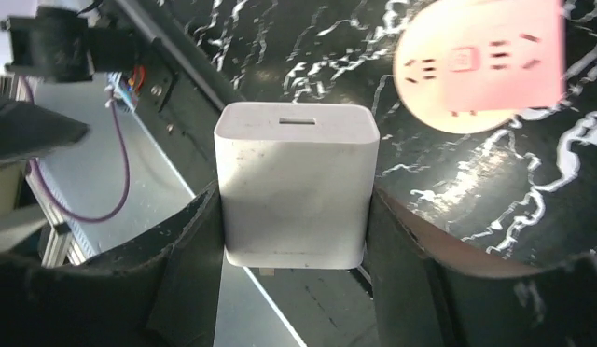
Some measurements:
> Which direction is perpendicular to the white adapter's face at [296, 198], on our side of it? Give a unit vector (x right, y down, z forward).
x=-0.01, y=0.51, z=-0.86
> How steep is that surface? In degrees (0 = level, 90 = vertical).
37 deg
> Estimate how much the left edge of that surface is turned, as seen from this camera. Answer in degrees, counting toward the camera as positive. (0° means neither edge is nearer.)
-1
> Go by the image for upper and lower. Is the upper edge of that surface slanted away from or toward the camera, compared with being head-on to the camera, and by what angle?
35 deg toward
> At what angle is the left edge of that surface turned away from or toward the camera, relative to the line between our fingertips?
0 deg
